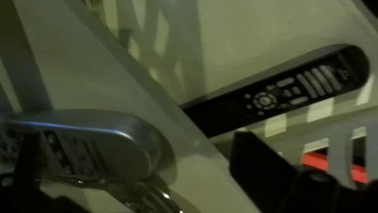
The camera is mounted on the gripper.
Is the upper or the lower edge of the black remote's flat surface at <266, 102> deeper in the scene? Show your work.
Normal (right, down, forward): [-0.35, 0.55, -0.76]
Result: Lower.
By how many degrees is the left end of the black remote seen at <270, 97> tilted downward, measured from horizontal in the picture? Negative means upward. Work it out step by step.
Ends: left <190, 125>; right <370, 63>
Result: 19
